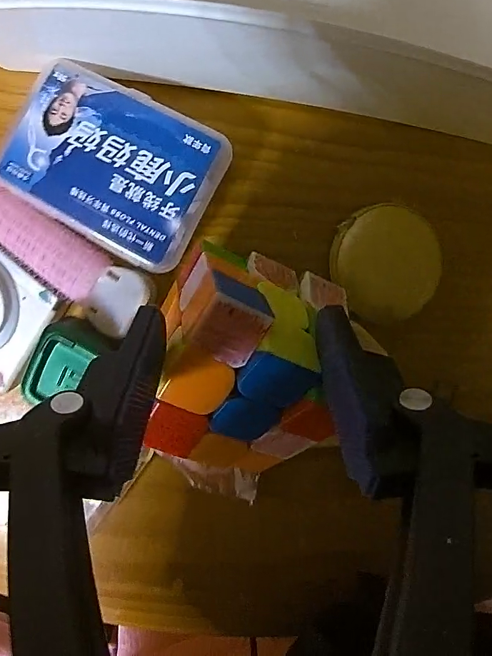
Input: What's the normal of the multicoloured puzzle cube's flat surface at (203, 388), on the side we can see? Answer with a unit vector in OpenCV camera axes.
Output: x=0.02, y=0.47, z=-0.88
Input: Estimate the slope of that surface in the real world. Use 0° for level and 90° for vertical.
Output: 17 degrees
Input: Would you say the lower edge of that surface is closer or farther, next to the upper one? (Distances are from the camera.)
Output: farther
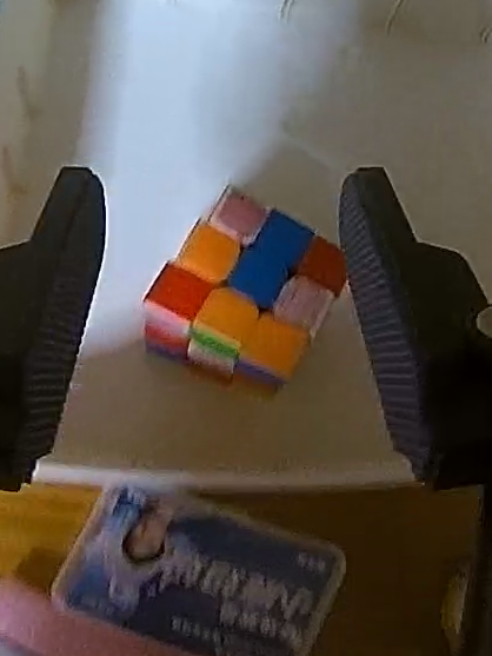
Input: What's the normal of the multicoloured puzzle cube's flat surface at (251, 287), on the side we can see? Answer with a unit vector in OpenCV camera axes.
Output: x=0.20, y=-0.22, z=-0.95
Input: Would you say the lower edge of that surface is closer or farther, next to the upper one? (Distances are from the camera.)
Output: closer
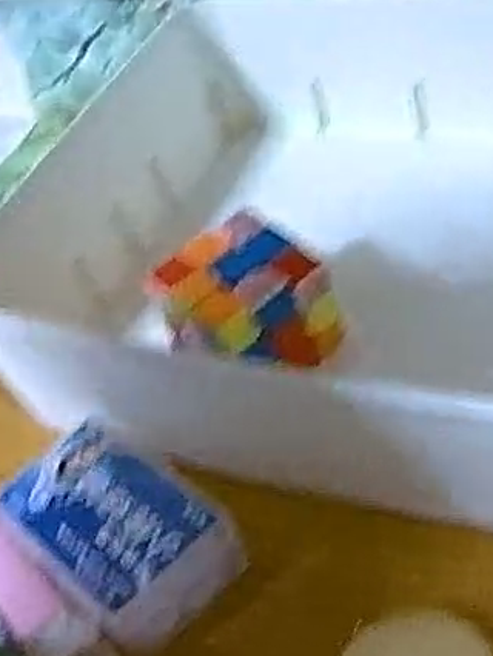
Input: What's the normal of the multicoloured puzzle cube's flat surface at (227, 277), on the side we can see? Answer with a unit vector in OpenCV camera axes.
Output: x=-0.25, y=-0.67, z=-0.70
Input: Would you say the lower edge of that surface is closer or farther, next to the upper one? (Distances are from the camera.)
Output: closer
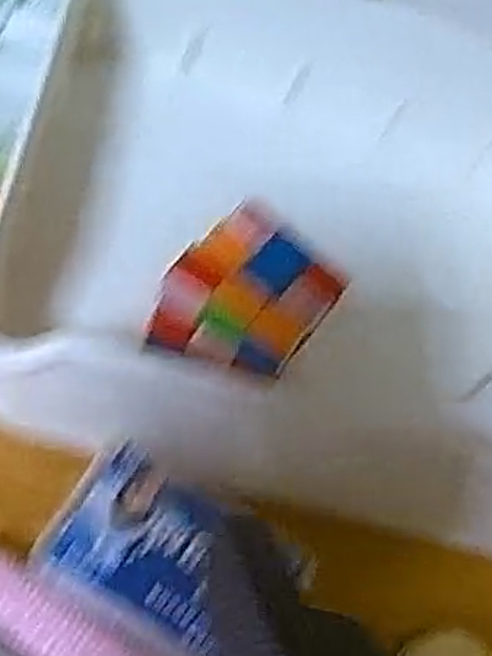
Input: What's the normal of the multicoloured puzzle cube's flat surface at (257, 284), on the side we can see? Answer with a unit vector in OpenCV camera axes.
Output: x=0.37, y=-0.51, z=-0.78
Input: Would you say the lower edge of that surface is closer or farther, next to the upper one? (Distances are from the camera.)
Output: closer
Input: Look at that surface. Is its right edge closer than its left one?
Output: nope
